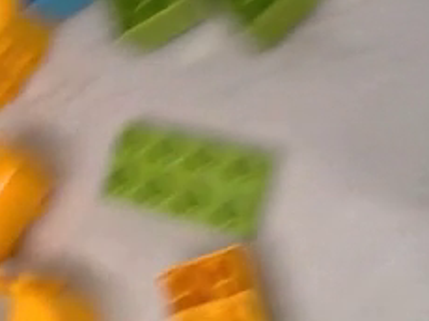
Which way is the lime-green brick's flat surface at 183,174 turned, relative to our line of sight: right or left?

Left.

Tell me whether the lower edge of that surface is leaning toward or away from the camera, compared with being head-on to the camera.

Toward.

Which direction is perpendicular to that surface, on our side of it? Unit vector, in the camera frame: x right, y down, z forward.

(-0.36, -0.21, -0.91)

